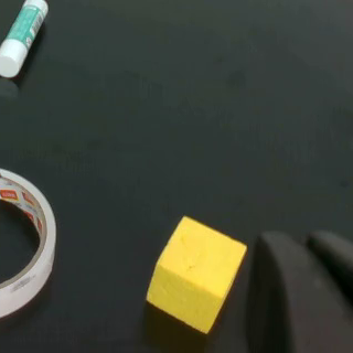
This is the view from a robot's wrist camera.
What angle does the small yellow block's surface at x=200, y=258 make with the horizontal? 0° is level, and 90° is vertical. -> 6°
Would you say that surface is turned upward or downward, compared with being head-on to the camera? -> Up
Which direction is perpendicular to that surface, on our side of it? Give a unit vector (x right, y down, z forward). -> (0.16, -0.73, -0.67)
